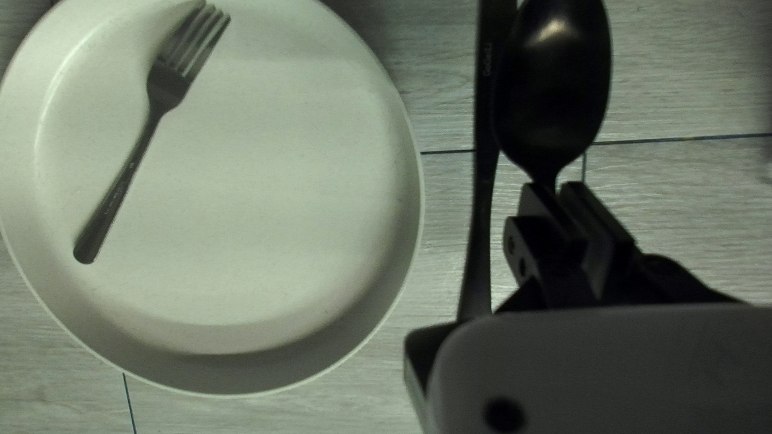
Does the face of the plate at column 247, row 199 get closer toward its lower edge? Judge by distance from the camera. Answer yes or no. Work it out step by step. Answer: Normal (right, down, forward): (-0.03, 0.23, -0.97)
Result: No.
